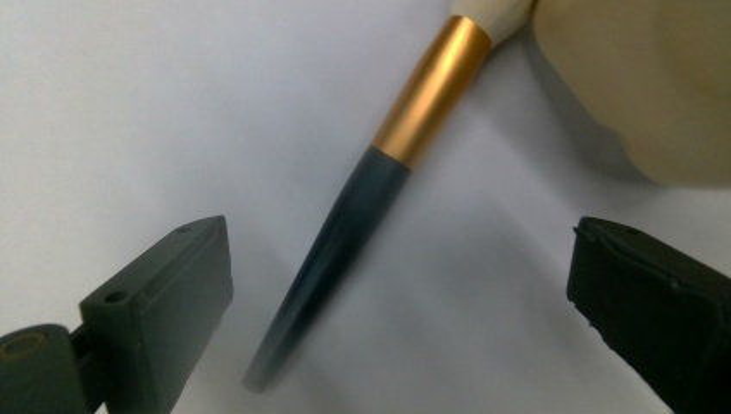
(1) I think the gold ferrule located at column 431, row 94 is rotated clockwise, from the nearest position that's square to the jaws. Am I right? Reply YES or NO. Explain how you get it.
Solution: Ends: upper column 474, row 22; lower column 393, row 158
Axis, lower to upper (right, down, forward): [0.51, -0.85, -0.16]
Fingers: [-0.01, -0.31, 0.95]
Result: YES
